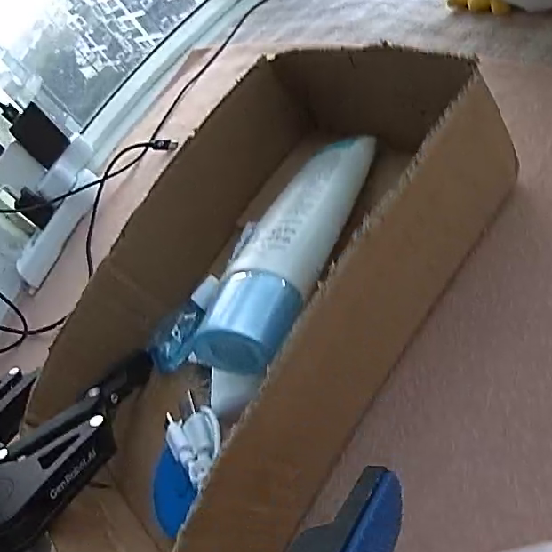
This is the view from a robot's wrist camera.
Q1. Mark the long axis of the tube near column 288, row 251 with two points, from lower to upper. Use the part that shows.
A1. column 220, row 376 and column 365, row 132

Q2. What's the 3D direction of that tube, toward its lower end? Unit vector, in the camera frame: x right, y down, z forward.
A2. x=-0.42, y=0.71, z=-0.56

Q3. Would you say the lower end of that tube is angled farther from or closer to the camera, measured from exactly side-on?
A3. Closer to the camera

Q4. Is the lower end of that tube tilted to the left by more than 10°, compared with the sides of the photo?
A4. Yes

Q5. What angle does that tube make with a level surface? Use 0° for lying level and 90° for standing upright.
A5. 14°

